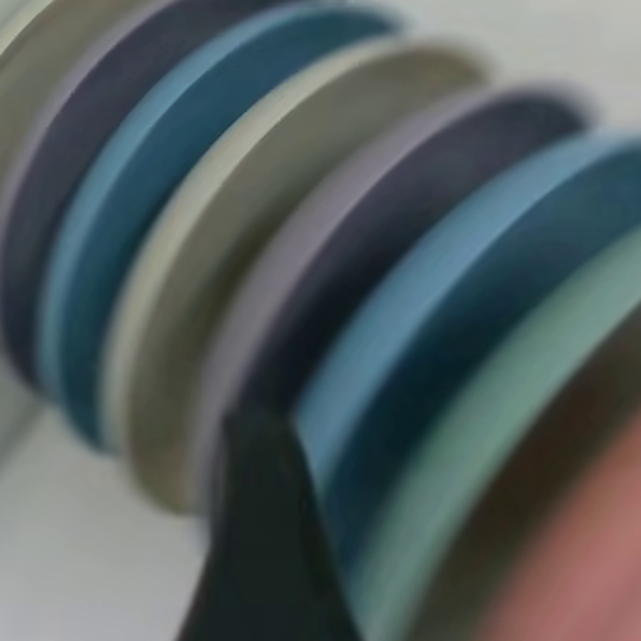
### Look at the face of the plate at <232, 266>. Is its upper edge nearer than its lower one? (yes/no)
yes

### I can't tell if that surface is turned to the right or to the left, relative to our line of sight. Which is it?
right

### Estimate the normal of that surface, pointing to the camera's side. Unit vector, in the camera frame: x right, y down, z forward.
[0.75, 0.47, -0.46]

